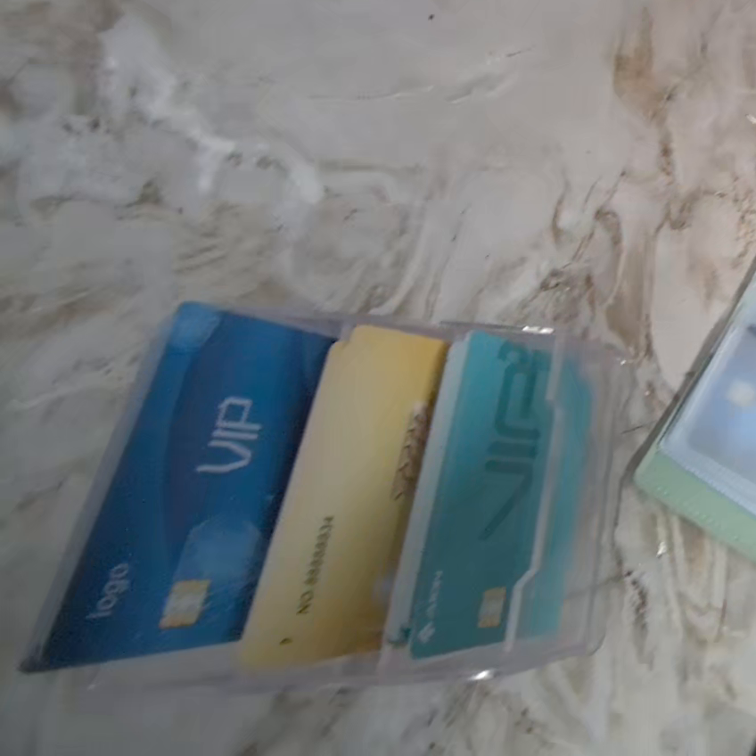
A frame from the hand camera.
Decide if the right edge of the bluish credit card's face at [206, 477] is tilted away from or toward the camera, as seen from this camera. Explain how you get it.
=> Normal (right, down, forward): [0.58, -0.02, -0.82]
Result: away
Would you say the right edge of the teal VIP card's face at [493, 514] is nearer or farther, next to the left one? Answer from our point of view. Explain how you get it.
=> Normal (right, down, forward): [0.51, -0.04, -0.86]
Result: farther
